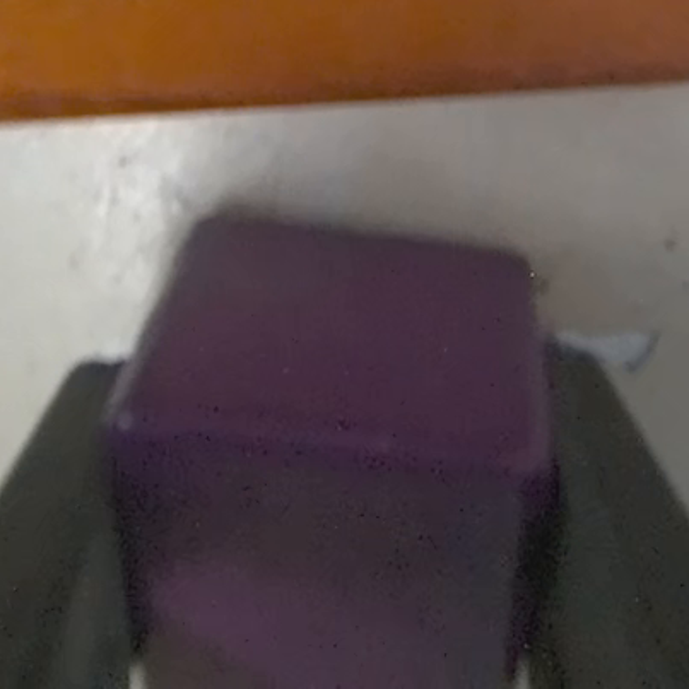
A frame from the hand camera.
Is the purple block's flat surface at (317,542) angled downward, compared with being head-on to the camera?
Yes.
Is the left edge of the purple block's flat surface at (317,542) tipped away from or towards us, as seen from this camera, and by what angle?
Away by 8 deg.
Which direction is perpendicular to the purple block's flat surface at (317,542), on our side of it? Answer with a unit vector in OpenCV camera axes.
x=-0.08, y=0.62, z=-0.78
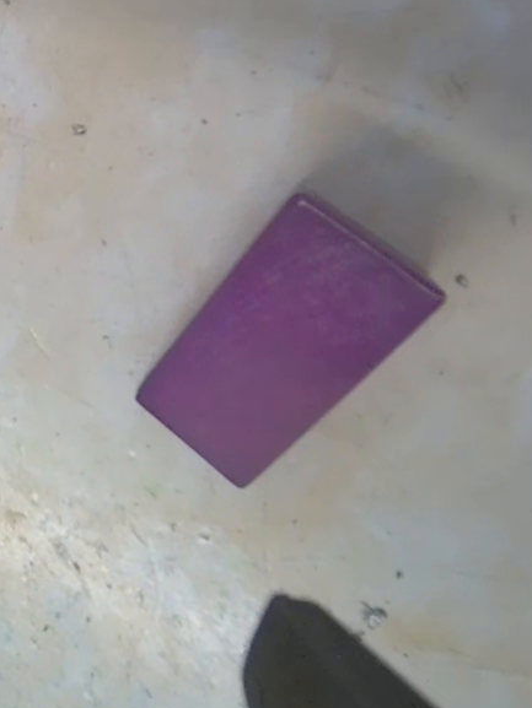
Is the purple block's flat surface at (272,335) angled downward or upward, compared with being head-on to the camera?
Down.
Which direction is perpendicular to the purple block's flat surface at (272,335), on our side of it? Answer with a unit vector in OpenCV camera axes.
x=-0.24, y=0.52, z=-0.82
